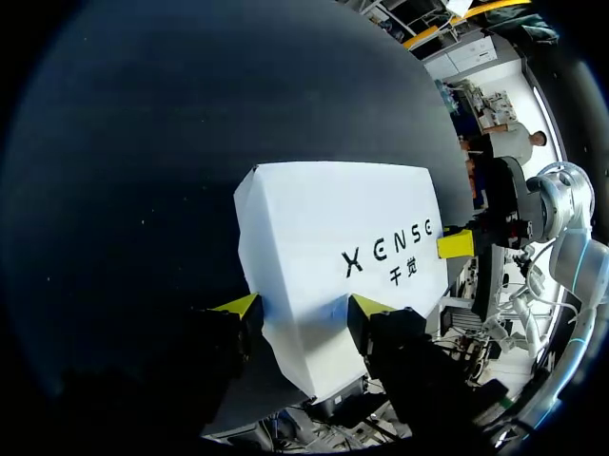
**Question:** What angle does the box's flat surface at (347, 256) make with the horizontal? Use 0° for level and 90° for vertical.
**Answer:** 1 degree.

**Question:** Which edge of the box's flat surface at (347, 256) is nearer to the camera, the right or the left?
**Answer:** Left.

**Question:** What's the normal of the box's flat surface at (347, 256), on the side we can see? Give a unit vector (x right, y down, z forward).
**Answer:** (0.51, -0.07, -0.86)

